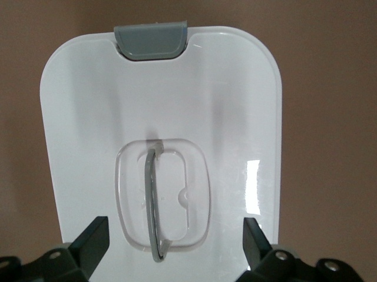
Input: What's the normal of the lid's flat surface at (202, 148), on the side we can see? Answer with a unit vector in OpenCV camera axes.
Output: [-0.08, 0.20, -0.98]
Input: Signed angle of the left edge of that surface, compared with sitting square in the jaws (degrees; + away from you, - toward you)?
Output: 4
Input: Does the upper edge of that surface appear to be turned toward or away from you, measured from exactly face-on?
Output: Toward
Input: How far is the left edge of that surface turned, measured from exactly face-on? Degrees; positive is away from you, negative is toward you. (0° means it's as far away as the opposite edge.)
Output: 1
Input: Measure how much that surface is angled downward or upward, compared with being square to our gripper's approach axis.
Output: 7° down
